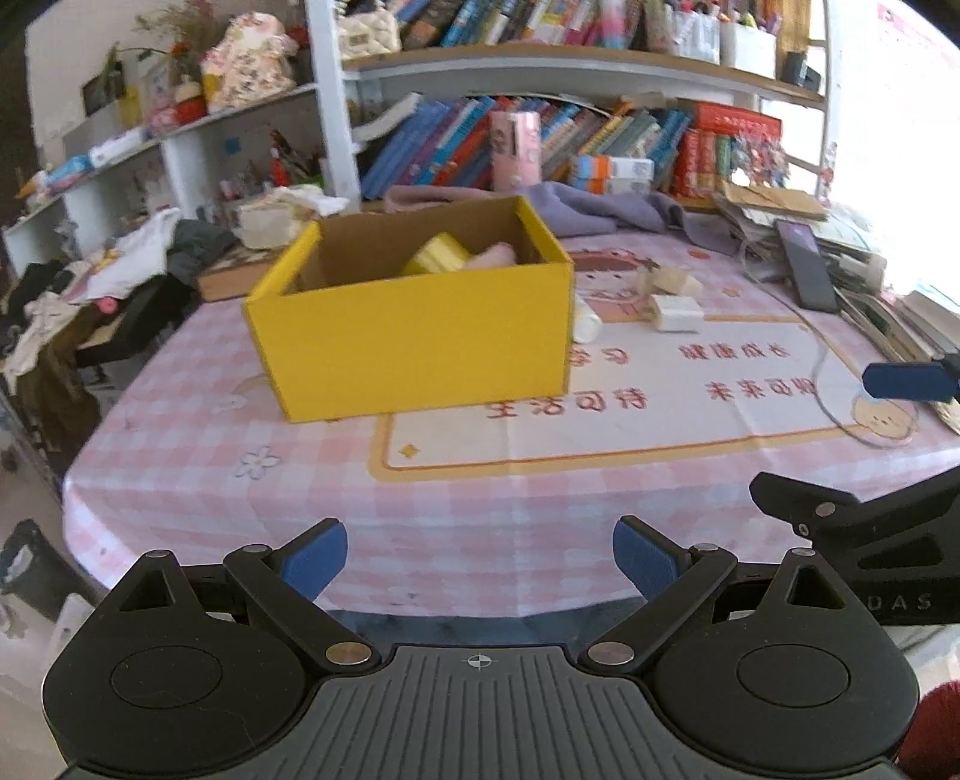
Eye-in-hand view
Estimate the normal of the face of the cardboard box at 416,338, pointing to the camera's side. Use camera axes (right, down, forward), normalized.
(0.09, 0.62, -0.78)

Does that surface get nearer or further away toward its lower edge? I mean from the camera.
Further away

